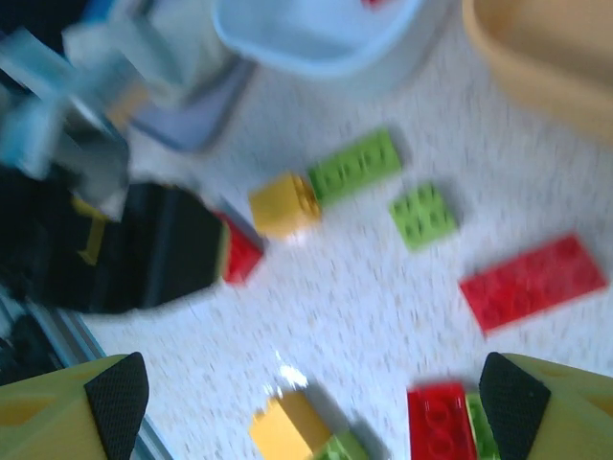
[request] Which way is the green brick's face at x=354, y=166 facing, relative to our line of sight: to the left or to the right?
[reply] To the left
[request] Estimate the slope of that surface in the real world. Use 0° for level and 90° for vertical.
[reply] 2 degrees
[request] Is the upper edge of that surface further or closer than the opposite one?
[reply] Further
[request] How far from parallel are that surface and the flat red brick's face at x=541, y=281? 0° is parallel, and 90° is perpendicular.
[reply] 4 degrees
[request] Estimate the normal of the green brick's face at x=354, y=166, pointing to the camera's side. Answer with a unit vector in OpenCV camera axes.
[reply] (-0.44, -0.14, -0.89)
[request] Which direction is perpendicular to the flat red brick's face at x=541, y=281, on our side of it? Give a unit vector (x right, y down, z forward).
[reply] (-0.47, -0.20, -0.86)
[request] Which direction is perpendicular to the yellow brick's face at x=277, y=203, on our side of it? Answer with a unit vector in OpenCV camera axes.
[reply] (-0.47, -0.16, -0.87)
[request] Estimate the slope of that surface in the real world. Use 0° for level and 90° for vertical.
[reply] 1 degree
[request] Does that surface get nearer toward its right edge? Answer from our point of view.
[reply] Yes
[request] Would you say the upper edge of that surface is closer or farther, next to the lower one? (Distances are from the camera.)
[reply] Farther
